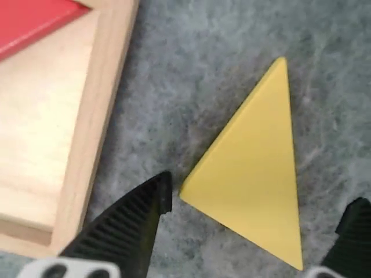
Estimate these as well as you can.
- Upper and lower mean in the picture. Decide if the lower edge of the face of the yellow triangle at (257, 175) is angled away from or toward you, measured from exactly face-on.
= away from me
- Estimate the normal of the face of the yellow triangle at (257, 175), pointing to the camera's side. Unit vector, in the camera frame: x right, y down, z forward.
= [-0.03, 0.34, -0.94]
